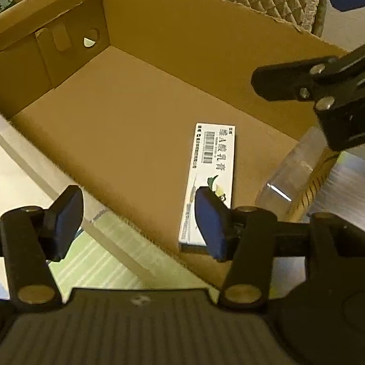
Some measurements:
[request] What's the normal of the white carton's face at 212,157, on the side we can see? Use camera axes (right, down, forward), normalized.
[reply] x=0.00, y=-0.53, z=-0.85
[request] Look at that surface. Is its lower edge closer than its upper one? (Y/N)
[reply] Y
